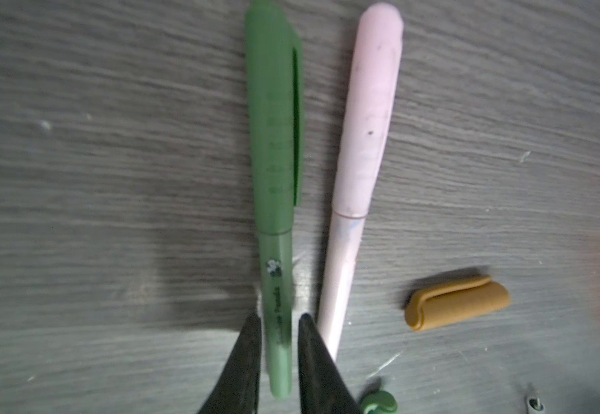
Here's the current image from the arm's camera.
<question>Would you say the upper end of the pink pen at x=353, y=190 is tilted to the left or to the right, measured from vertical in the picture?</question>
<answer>right</answer>
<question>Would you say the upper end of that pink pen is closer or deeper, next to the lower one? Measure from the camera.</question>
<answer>closer</answer>
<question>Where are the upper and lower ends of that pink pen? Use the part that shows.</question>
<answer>x=385, y=3 and x=325, y=356</answer>
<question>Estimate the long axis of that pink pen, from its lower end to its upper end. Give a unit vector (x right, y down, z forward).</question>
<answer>(0.10, -0.93, -0.36)</answer>
